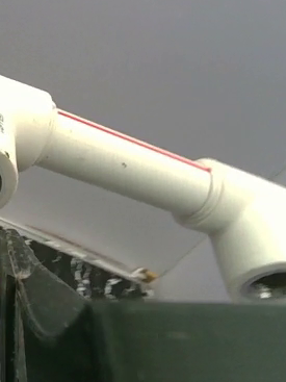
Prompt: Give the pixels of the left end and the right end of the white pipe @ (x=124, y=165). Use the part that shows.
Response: (x=48, y=135) and (x=207, y=197)

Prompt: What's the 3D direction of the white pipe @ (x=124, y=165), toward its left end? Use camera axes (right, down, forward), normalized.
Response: (-0.75, -0.29, -0.60)

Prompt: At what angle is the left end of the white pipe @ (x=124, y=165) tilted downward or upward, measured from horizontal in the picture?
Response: up by 21°

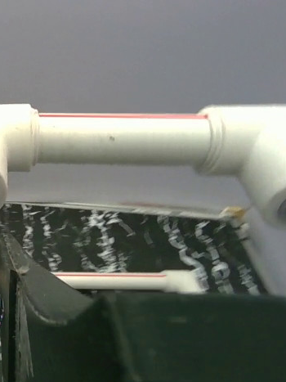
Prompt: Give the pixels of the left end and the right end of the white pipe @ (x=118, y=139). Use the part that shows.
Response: (x=38, y=137) and (x=210, y=142)

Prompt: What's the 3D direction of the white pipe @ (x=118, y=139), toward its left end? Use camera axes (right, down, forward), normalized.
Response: (-0.94, -0.05, -0.35)

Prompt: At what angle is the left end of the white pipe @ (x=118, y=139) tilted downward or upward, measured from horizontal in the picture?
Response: up by 2°

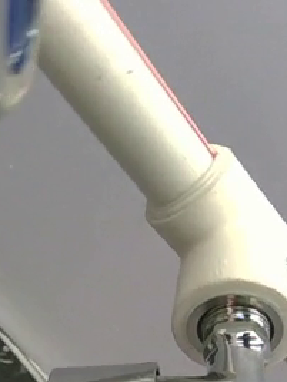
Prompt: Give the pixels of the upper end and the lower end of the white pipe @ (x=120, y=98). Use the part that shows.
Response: (x=39, y=6) and (x=194, y=182)

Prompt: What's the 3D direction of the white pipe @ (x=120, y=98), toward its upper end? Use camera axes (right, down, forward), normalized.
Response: (-0.65, -0.67, -0.37)

